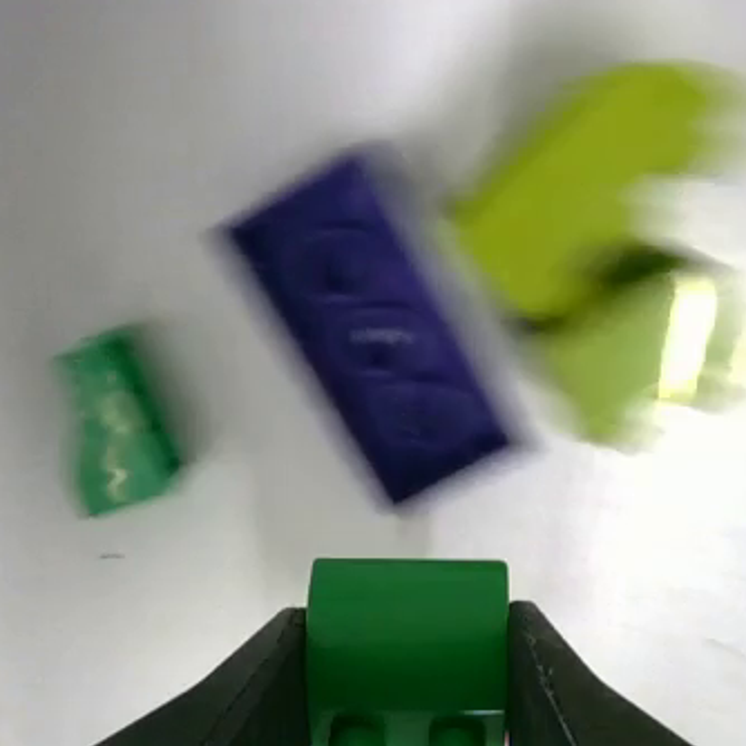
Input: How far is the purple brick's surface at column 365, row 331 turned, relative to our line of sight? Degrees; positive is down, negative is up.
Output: 11
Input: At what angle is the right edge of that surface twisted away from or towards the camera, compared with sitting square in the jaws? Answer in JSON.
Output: {"direction": "away", "degrees": 1}
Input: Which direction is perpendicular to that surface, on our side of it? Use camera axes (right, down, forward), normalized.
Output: [-0.06, 0.24, -0.97]
